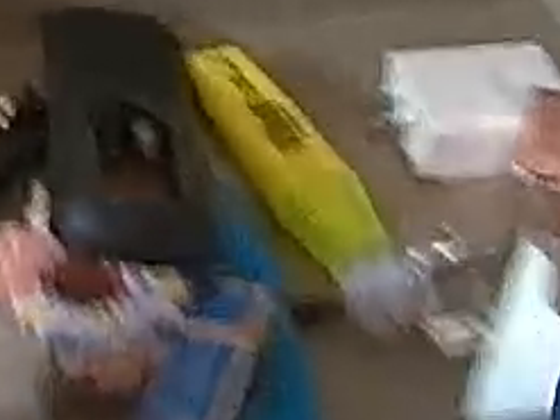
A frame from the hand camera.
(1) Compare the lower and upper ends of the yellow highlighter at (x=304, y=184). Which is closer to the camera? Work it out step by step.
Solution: Ends: lower (x=411, y=324); upper (x=195, y=46)
Axis, upper to lower (right, down, forward): (0.43, 0.58, -0.69)
Result: the lower end
